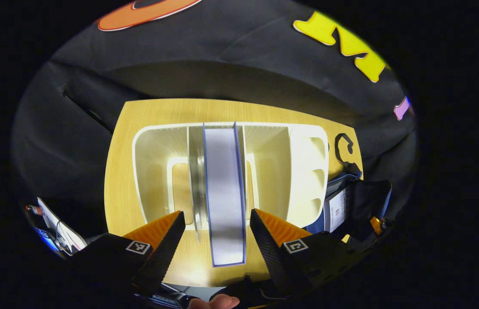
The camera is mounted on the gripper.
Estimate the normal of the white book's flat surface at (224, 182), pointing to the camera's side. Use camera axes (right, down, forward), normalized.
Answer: x=0.20, y=-0.24, z=-0.95
